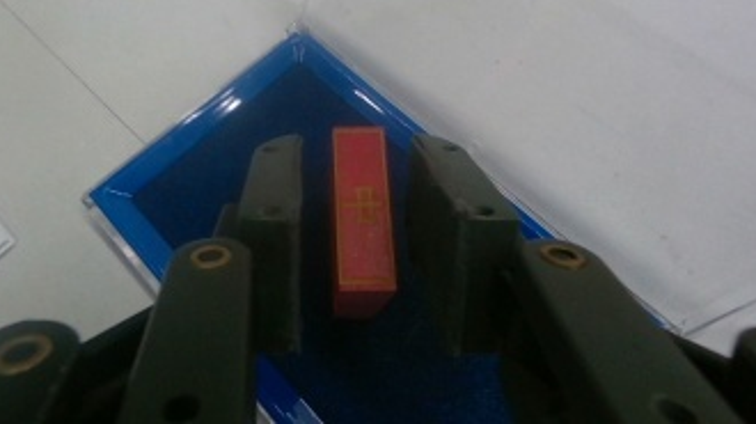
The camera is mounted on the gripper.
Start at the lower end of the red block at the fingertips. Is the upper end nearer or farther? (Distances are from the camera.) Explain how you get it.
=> Ends: upper (359, 126); lower (368, 319)
Axis, lower to upper (right, down, forward): (-0.05, -0.97, 0.26)
Result: farther
